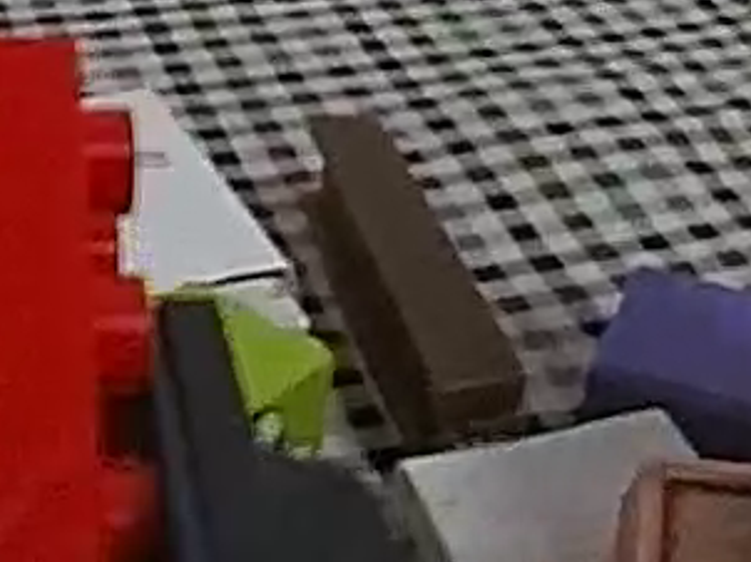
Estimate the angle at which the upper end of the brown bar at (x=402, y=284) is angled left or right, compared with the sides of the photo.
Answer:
Left by 25 degrees.
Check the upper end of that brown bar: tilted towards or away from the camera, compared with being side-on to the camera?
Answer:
Away.
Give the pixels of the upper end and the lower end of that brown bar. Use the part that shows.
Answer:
(x=321, y=116) and (x=480, y=452)
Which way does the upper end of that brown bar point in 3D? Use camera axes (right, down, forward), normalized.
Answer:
x=-0.28, y=-0.60, z=0.75
